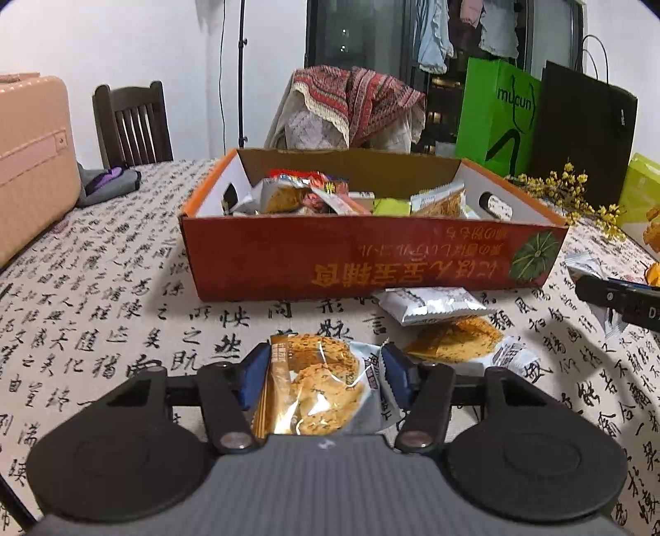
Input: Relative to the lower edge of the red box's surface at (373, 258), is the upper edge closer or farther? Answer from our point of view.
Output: closer
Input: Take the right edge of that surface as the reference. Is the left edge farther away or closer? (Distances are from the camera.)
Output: closer
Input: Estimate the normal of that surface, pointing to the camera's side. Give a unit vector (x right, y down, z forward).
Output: [0.12, 0.60, -0.79]
